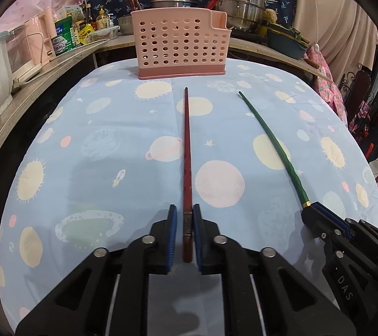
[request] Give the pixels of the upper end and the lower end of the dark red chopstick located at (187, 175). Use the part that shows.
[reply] (185, 87) and (188, 262)
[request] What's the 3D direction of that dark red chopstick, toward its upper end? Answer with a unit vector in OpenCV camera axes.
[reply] [-0.02, -0.83, 0.56]
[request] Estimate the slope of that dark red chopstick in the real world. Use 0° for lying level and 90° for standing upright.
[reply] 0 degrees.
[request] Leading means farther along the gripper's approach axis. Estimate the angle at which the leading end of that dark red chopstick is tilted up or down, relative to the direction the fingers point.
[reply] 40 degrees up.
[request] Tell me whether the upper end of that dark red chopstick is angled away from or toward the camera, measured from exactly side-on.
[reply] Away.
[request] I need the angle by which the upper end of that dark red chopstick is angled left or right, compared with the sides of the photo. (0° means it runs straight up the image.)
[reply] 1 degree left.
